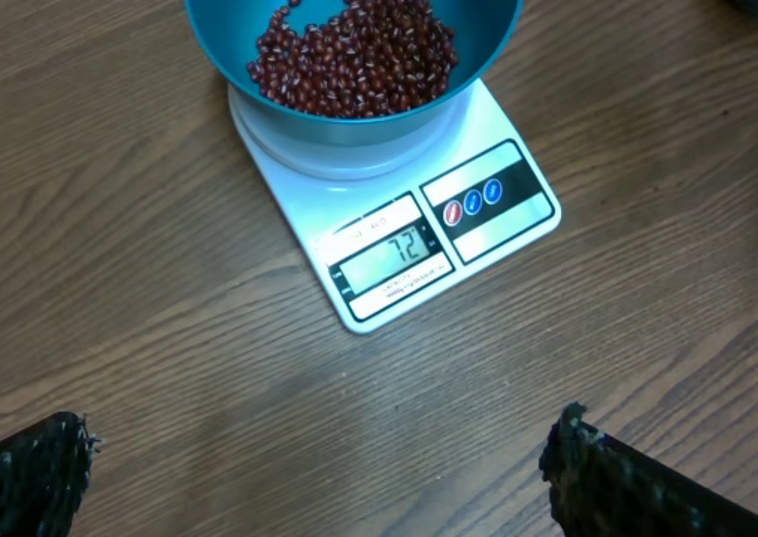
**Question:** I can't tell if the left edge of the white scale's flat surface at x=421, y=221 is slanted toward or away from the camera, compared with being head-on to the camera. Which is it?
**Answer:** Toward.

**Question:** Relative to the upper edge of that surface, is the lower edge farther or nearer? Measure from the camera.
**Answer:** Nearer.

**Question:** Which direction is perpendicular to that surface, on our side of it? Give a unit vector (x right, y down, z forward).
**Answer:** [0.13, -0.11, -0.99]

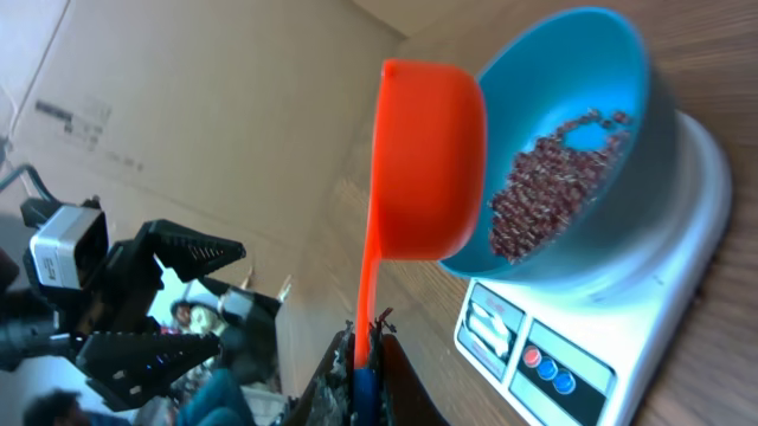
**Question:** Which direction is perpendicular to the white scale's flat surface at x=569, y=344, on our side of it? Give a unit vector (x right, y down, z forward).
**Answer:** [-0.90, -0.26, -0.36]

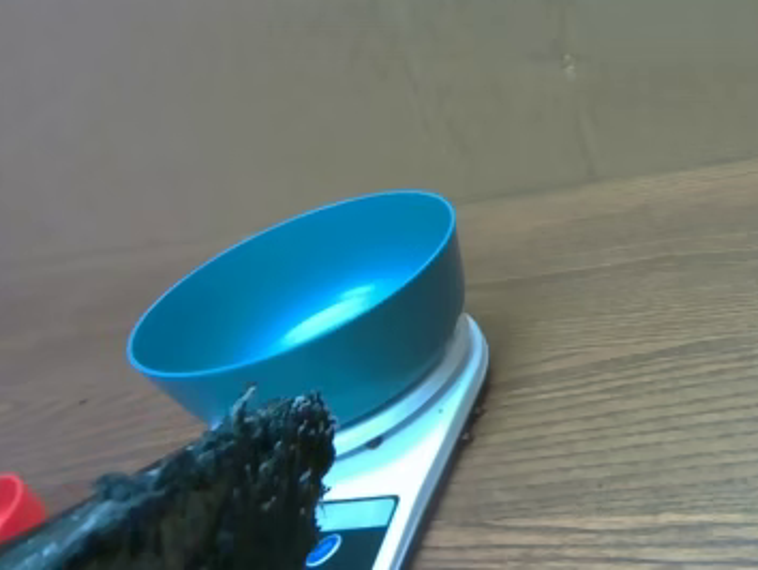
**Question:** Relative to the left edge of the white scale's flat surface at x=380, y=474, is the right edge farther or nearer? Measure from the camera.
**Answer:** Nearer.

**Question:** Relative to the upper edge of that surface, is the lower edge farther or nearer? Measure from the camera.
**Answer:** Nearer.

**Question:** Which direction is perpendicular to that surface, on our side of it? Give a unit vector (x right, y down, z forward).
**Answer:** [-0.37, -0.79, -0.49]

